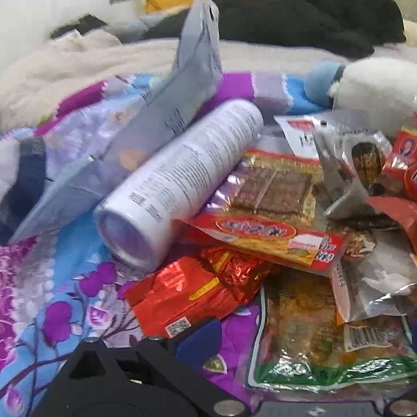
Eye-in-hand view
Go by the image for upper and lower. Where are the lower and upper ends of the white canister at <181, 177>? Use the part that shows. <114, 253> and <257, 108>
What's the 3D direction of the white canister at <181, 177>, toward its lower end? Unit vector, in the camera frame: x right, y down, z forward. x=-0.48, y=0.60, z=-0.64
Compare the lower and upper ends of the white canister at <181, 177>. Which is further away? The upper end
